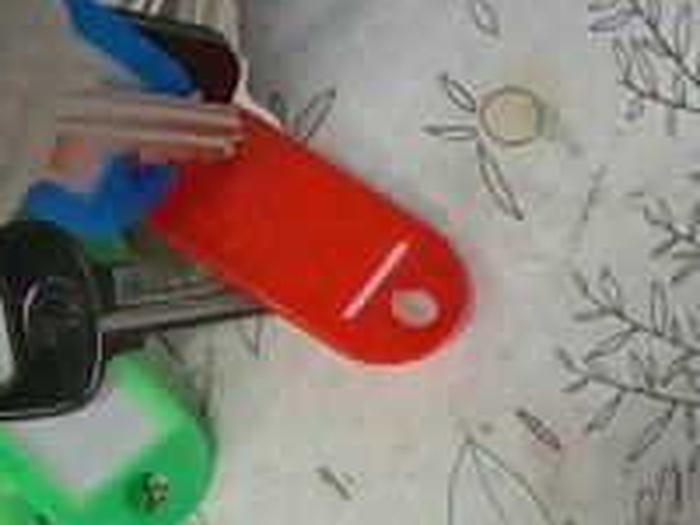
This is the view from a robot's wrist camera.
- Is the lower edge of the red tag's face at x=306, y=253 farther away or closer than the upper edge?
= Closer.
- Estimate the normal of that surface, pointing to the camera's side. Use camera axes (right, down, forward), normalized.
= [0.11, -0.44, -0.89]
